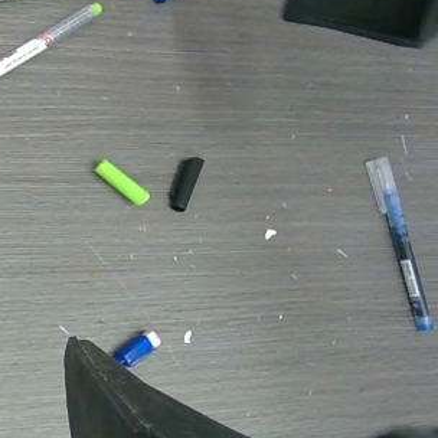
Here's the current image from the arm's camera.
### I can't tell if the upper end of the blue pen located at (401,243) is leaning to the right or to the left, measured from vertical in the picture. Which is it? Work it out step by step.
Ends: upper (377,158); lower (427,331)
Result: to the left

